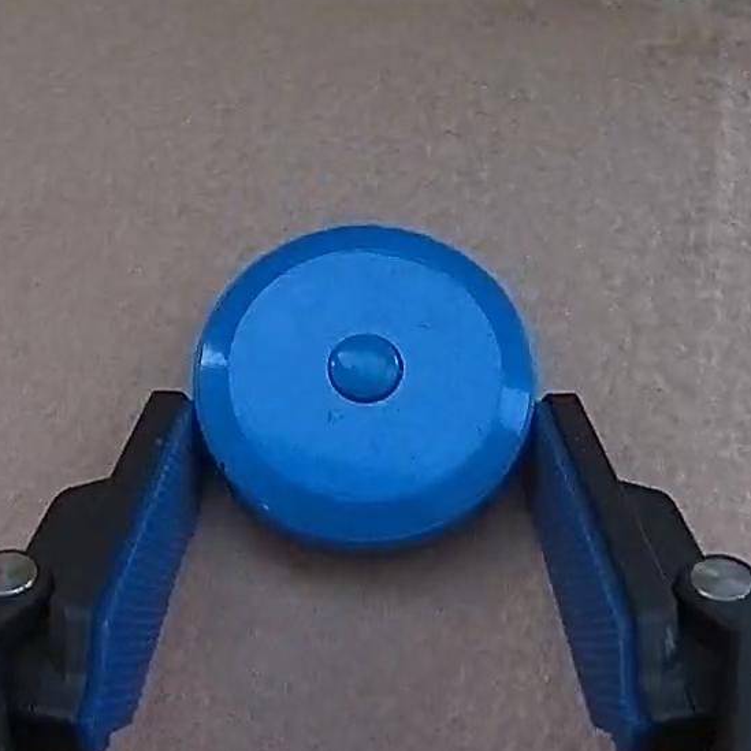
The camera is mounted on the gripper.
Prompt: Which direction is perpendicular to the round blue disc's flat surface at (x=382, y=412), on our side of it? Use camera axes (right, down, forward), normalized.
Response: (-0.02, -0.37, -0.93)

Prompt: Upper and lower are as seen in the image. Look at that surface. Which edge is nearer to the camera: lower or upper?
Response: Lower

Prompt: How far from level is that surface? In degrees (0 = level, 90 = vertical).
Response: 2 degrees

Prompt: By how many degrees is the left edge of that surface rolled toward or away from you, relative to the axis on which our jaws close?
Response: Away by 2 degrees

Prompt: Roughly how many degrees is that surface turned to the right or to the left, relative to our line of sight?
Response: Left by 1 degree

